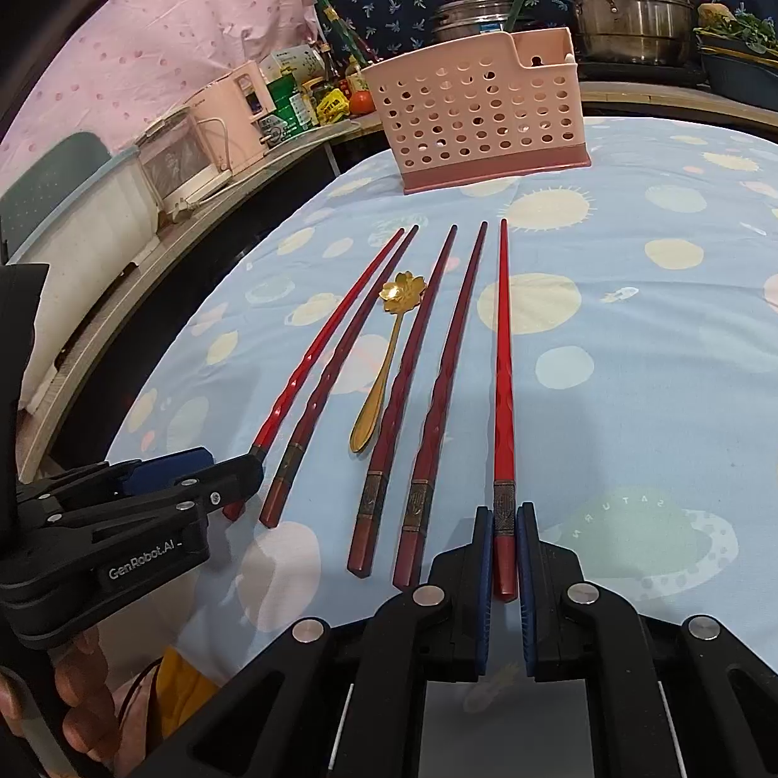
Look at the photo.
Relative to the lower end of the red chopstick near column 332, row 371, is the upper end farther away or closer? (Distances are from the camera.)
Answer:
Farther away.
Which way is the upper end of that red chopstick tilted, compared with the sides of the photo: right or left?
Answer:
Right.
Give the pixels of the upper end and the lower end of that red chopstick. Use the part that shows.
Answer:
column 417, row 225 and column 267, row 526
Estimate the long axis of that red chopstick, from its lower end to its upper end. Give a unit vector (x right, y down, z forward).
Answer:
(0.30, -0.77, 0.56)
